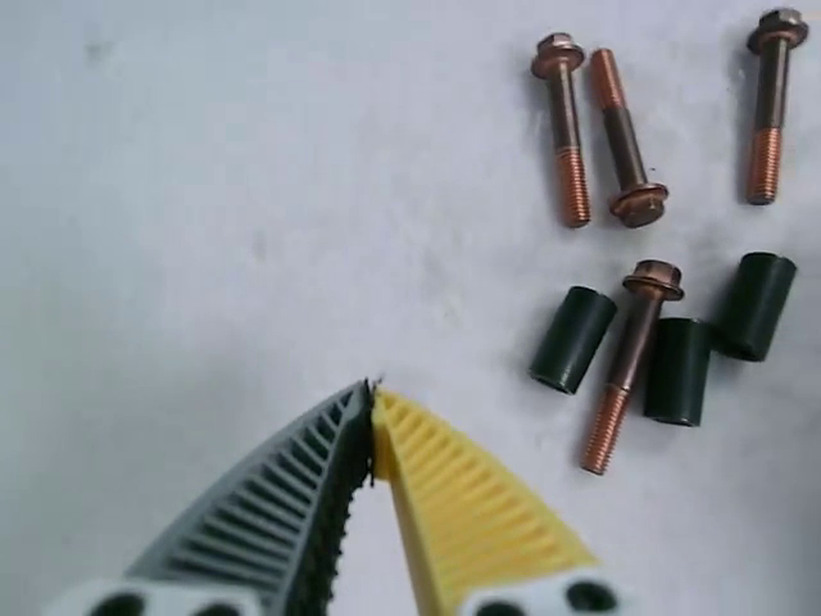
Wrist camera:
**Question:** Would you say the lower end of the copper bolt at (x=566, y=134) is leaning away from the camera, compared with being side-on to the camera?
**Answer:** nope

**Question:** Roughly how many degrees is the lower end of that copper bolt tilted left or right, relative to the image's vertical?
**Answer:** right by 7 degrees

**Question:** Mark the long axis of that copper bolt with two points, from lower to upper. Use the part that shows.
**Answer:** (x=578, y=226) and (x=553, y=34)

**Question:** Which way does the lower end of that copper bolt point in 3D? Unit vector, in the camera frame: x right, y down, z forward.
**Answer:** (0.06, 0.97, -0.23)

